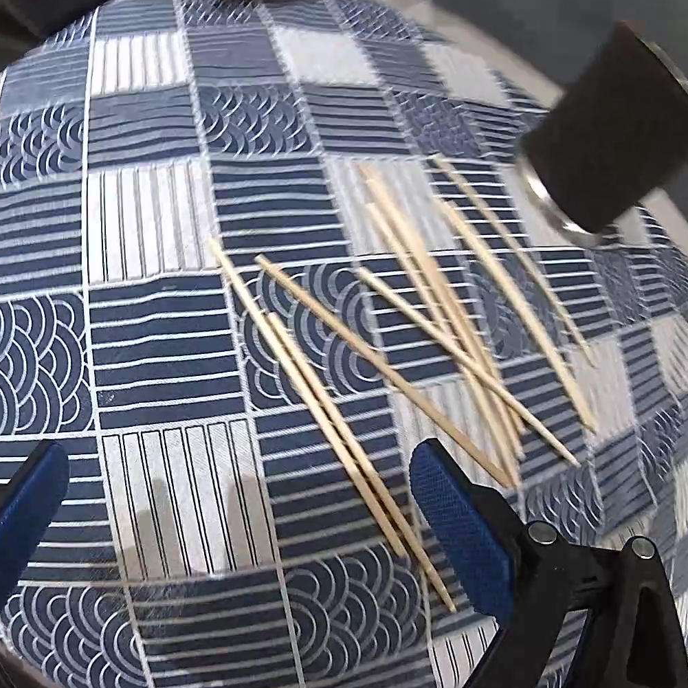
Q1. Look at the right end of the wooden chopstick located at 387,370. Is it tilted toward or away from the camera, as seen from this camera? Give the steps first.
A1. Ends: right 510,488; left 256,257
Axis, left to right (right, down, forward): [0.75, 0.65, 0.10]
Result: away

